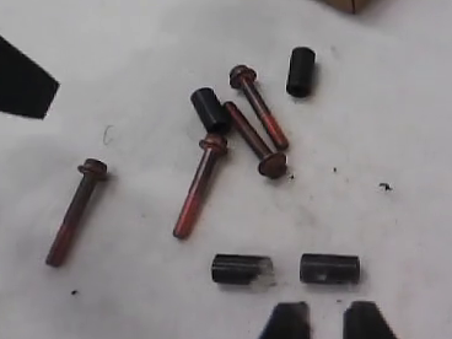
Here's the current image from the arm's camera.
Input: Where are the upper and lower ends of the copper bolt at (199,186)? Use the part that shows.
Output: (219,135) and (179,238)
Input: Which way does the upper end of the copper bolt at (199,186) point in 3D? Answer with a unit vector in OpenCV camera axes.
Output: [0.33, -0.90, 0.28]
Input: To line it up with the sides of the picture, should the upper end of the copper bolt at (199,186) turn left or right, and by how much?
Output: turn it left by 21 degrees
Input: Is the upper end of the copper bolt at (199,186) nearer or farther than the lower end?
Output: farther
